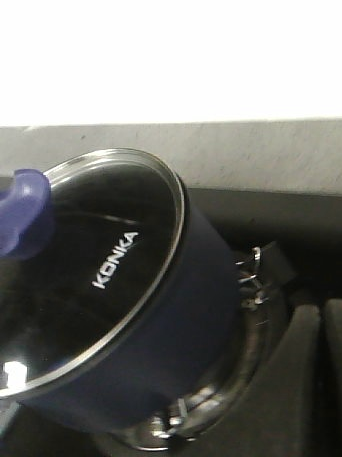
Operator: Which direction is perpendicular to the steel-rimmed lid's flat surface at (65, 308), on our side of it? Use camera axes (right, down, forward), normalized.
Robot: [-0.39, -0.50, -0.77]
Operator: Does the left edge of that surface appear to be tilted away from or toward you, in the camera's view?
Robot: away from me
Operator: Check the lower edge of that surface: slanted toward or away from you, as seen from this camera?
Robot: toward me
